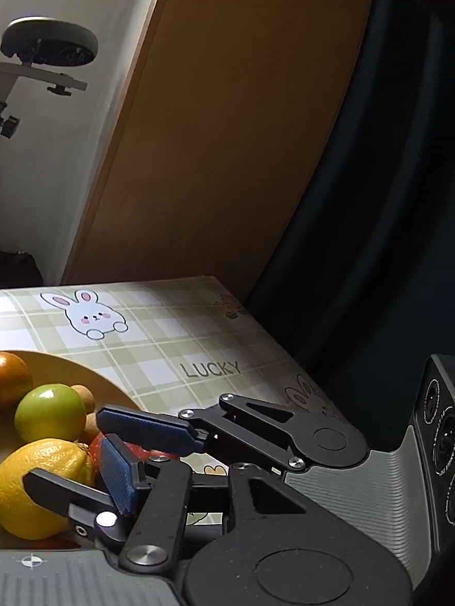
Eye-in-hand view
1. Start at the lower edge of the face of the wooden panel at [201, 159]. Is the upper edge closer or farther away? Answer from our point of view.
Closer.
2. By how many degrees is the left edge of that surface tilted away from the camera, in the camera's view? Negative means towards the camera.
-17
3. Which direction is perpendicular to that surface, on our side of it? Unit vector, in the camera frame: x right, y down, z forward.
x=0.29, y=0.57, z=-0.77
